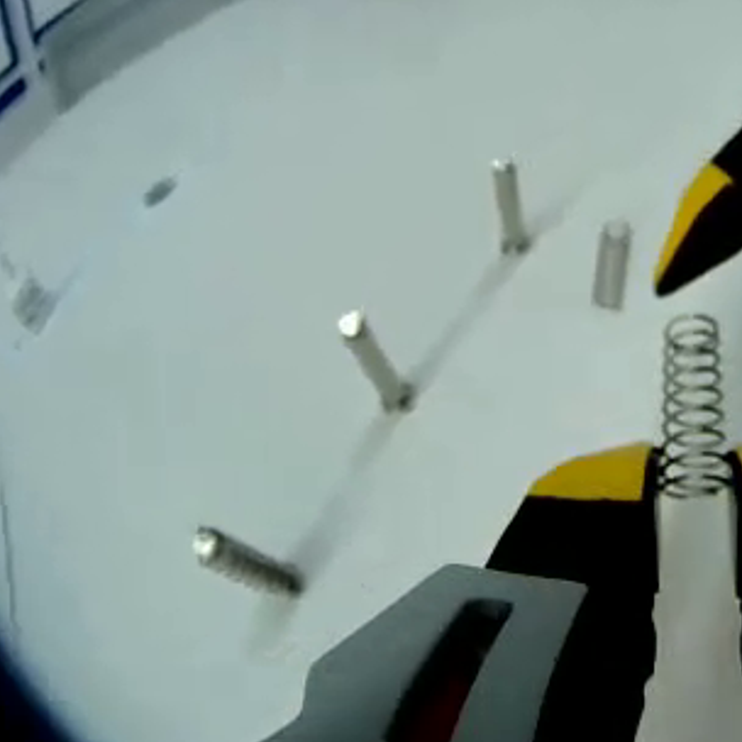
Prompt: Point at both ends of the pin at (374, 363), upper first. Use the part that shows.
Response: (344, 315) and (406, 408)

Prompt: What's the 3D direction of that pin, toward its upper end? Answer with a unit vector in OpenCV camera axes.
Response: (-0.36, -0.52, -0.77)

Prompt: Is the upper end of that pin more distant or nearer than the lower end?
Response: nearer

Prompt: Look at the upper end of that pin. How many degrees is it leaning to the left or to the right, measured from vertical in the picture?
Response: 33 degrees to the left

